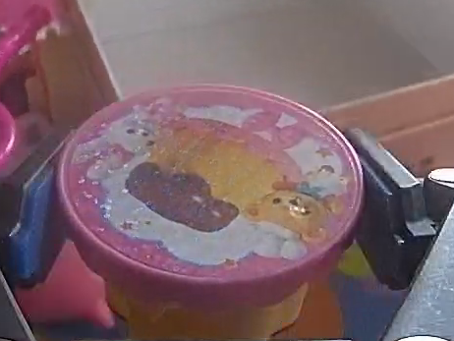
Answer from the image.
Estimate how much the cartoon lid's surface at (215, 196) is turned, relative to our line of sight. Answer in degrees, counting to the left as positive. 0
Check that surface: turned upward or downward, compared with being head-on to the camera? up
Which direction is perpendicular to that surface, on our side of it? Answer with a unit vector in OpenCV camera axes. [0.01, -0.66, -0.75]
